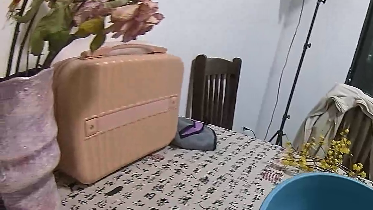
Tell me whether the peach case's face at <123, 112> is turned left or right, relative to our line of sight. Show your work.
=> Normal (right, down, forward): x=0.80, y=0.23, z=-0.56
Result: right
